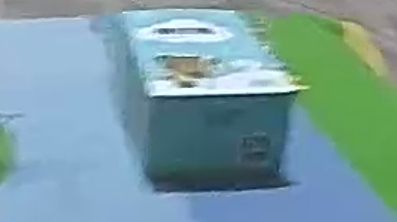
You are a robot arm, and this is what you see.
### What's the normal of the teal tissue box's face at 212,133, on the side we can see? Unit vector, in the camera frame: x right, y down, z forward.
x=0.23, y=0.40, z=-0.89

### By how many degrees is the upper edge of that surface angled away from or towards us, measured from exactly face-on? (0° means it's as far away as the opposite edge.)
towards us by 26°

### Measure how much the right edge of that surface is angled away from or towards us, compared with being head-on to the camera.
away from us by 16°

